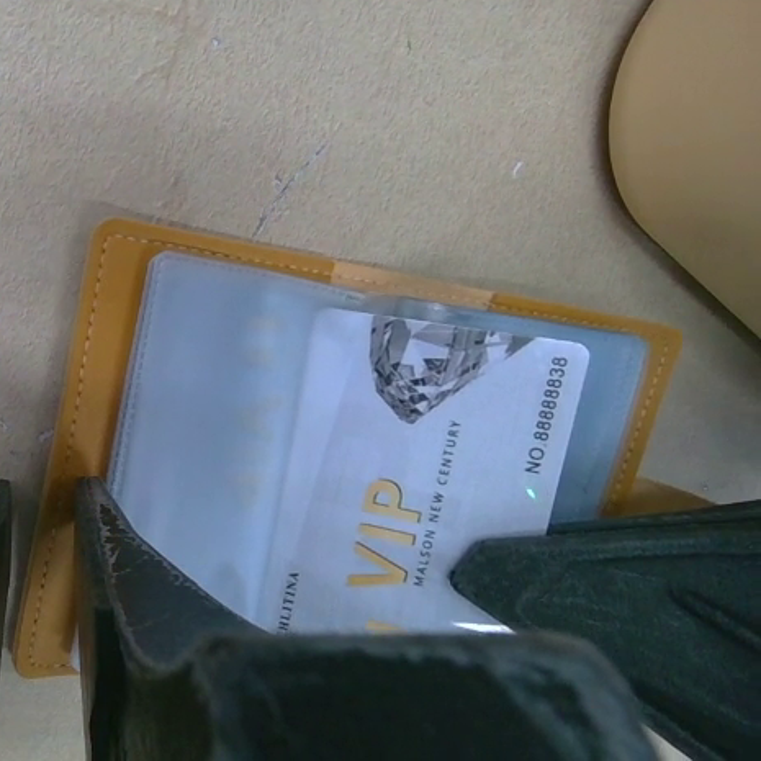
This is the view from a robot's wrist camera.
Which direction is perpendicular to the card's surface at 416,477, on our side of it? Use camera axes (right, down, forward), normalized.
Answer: [0.26, 0.16, -0.95]
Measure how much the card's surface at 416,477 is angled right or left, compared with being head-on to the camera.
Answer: right by 18°
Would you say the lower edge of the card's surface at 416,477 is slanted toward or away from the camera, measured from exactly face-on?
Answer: away
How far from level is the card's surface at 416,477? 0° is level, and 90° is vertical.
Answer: 23°
